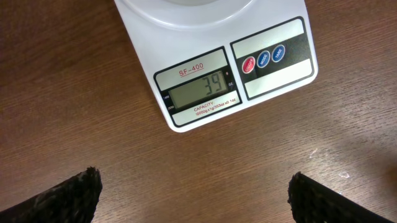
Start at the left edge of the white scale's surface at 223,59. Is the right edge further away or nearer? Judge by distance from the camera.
Further away.
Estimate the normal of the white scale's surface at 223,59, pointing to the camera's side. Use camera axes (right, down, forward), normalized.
(0.07, 0.26, -0.96)
